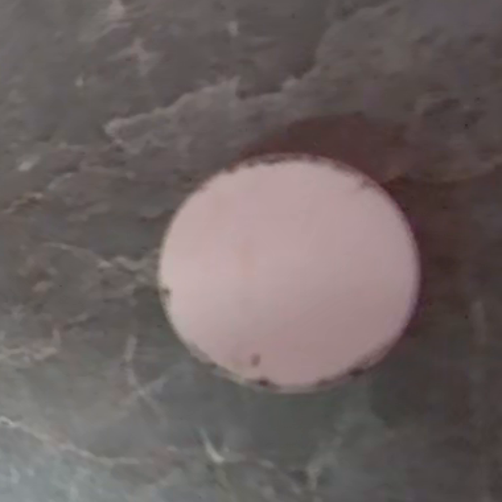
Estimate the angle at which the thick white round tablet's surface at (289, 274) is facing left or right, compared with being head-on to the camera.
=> 3 deg left.
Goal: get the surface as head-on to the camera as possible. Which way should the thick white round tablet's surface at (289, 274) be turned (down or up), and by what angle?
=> Turn it 1 deg down.
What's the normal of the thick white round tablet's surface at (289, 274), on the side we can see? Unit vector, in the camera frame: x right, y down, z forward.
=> [-0.09, -0.05, -0.99]
